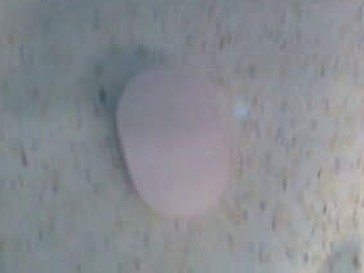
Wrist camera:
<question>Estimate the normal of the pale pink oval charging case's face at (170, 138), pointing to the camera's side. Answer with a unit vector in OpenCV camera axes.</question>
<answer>[0.24, -0.12, -0.96]</answer>
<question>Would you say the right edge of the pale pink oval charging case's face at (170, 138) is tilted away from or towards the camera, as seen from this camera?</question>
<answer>Away from the camera</answer>
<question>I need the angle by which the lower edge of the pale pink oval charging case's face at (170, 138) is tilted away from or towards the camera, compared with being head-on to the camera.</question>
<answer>Towards the camera by 7°</answer>
